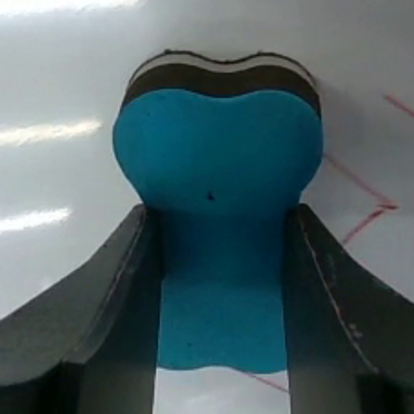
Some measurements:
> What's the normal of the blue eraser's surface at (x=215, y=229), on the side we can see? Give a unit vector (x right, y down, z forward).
[-0.06, 0.57, -0.82]
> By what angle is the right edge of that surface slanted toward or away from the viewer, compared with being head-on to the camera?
4° toward
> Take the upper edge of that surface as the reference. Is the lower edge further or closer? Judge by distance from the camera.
further
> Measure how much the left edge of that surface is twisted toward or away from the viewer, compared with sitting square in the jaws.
2° away
